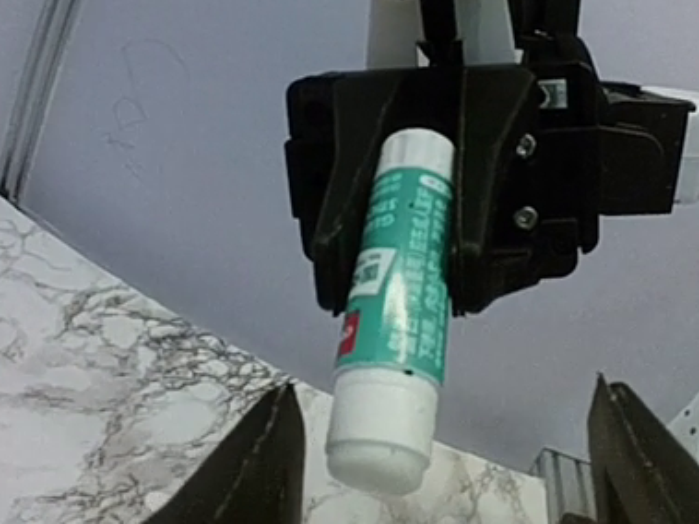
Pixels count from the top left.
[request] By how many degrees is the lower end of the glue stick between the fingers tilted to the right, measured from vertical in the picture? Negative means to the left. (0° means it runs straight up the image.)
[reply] -8
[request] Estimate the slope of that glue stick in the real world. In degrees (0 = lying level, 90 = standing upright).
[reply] 31°
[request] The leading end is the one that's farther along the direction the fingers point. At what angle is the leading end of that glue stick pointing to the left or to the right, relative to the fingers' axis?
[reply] 4° right
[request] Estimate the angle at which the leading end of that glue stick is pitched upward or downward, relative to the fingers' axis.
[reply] 12° up
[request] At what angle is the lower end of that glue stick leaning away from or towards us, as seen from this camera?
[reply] 36° towards
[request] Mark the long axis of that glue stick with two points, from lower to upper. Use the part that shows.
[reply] (x=371, y=492) and (x=421, y=129)
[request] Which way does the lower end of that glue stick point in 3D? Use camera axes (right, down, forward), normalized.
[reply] (-0.17, 0.79, -0.59)
